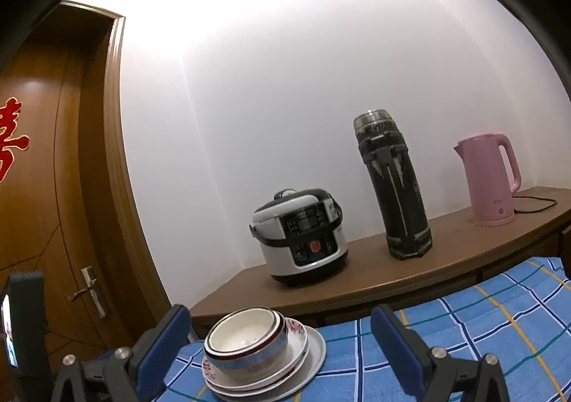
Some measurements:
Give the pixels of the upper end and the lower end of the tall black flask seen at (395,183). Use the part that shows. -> (368,111) and (411,258)
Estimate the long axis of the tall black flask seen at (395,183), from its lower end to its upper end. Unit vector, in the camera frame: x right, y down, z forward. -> (-0.31, -0.95, 0.04)
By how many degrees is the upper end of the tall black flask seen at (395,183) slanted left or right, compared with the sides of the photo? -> 16° left.
